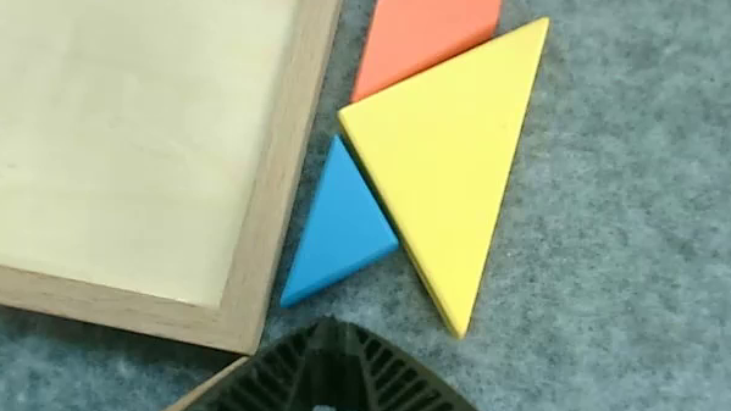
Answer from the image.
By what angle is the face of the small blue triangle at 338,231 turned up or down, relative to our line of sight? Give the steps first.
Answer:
Normal (right, down, forward): [0.01, -0.29, -0.96]
Result: up by 14°
